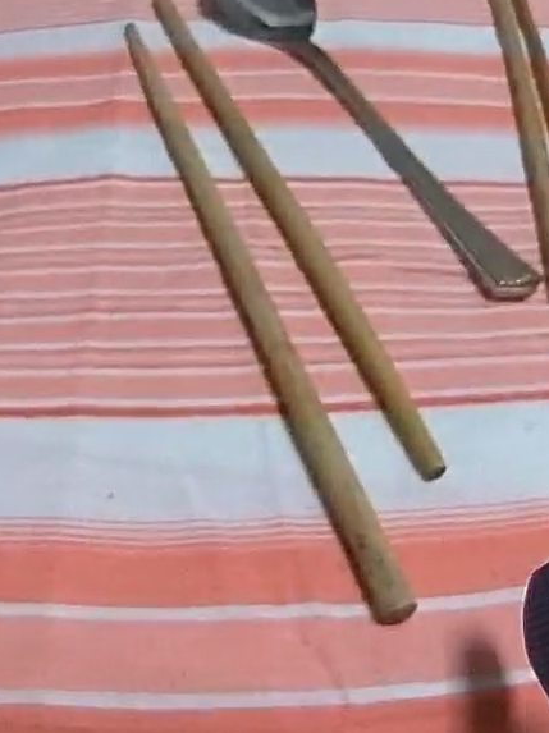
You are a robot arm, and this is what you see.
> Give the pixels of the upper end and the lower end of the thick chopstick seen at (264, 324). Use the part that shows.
(123, 27) and (396, 624)
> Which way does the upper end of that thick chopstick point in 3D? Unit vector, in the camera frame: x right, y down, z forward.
x=-0.32, y=-0.72, z=0.61
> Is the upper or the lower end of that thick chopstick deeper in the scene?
Upper
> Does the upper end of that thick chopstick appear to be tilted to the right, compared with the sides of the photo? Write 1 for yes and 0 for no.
0
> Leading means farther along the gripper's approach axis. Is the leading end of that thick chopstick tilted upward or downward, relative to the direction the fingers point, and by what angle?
31° up
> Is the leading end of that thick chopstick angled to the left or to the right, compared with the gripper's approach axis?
Left
